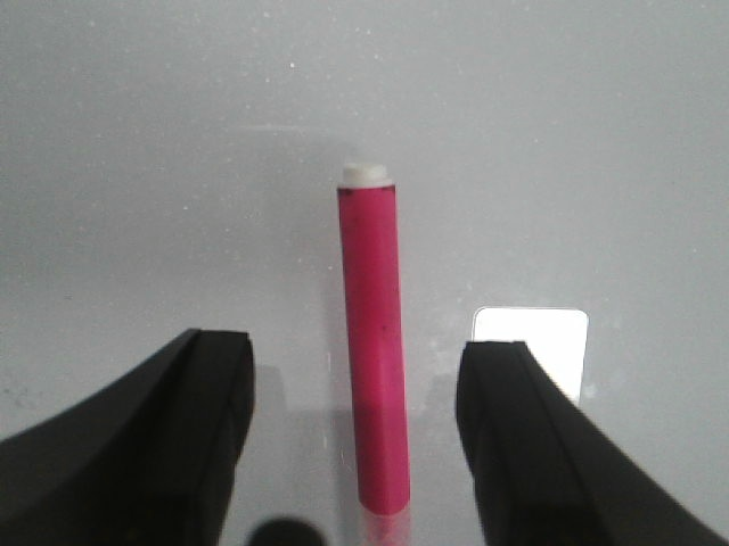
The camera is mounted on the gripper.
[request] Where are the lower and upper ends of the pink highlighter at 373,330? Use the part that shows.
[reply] 385,516 and 362,163
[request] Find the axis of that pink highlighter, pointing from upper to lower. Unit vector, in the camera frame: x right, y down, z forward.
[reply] [0.07, 0.97, 0.23]
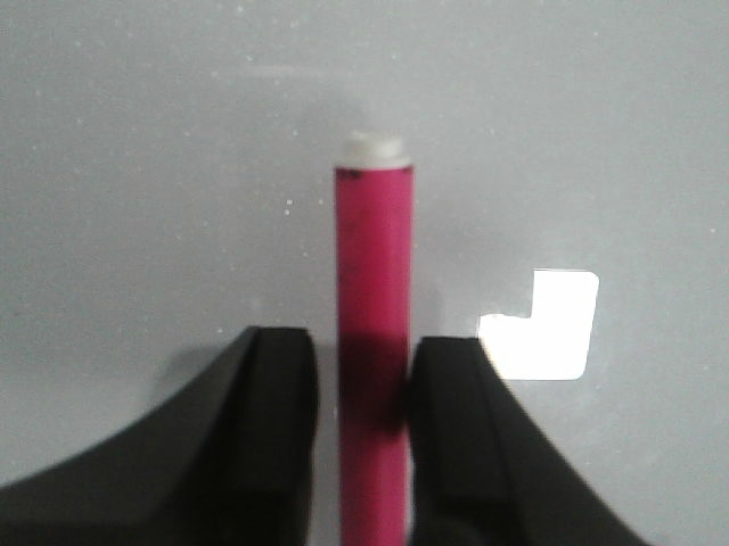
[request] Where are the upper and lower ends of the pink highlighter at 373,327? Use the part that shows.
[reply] 376,133 and 369,545
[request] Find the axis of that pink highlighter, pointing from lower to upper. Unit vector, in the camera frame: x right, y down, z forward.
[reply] [0.01, -0.95, -0.32]
